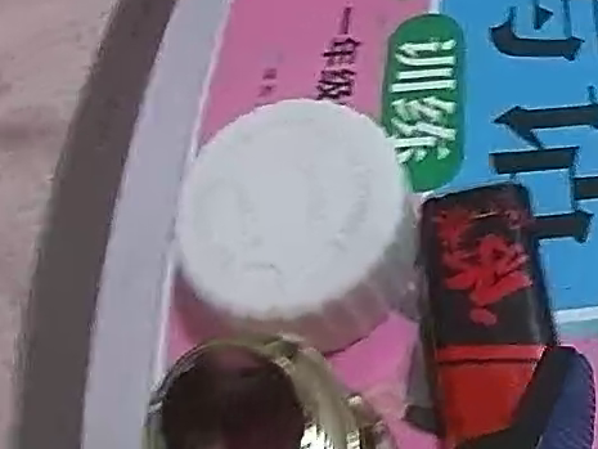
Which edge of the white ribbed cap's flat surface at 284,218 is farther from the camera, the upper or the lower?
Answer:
The upper edge.
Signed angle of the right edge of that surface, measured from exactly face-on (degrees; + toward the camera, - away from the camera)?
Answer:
19
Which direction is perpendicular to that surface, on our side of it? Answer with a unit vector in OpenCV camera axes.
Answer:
x=-0.27, y=-0.47, z=-0.84
